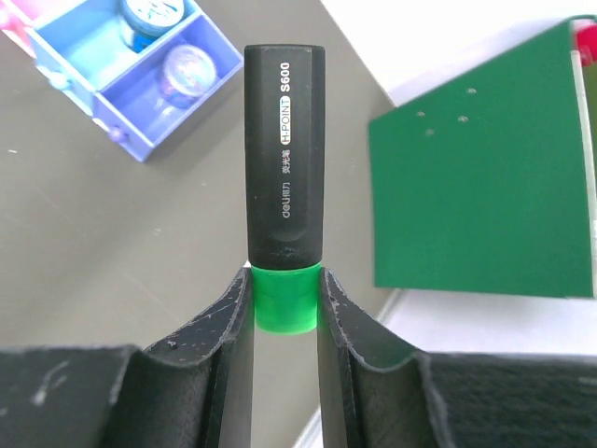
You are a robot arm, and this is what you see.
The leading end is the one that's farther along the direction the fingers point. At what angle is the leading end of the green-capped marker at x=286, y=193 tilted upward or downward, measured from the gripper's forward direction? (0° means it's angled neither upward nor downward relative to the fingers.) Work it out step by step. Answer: Ends: upper x=285, y=45; lower x=286, y=333
Axis, lower to upper (right, down, forward): (0.01, -0.95, -0.32)
Fingers: (0.00, -0.76, 0.65)
Result: upward by 59 deg
